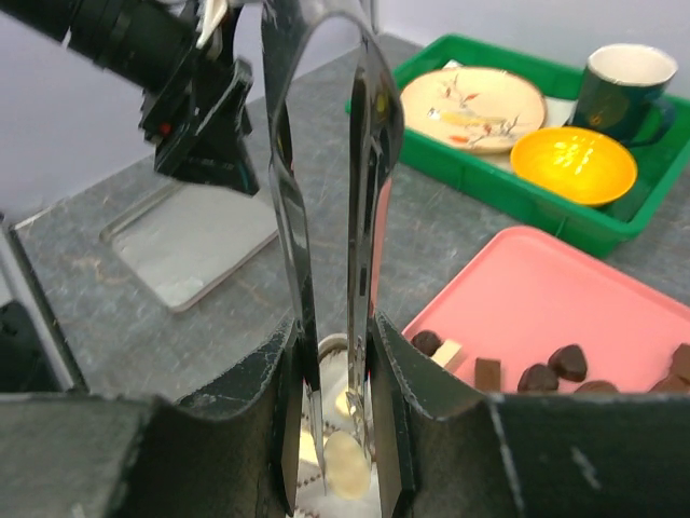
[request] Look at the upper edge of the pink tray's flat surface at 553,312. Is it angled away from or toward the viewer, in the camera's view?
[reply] Away.
